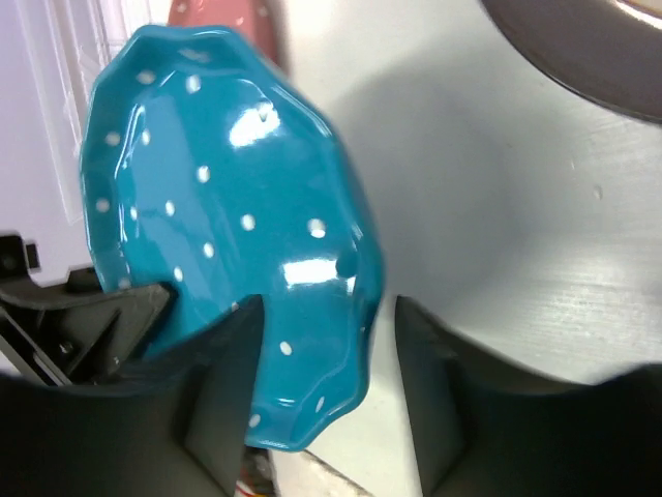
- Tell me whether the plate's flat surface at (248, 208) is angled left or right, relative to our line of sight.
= Left.
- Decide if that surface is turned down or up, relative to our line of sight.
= Down.
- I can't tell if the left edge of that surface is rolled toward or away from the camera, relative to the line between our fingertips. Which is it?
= Away from the camera.
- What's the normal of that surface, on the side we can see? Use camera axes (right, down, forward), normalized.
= (-0.60, 0.24, -0.76)
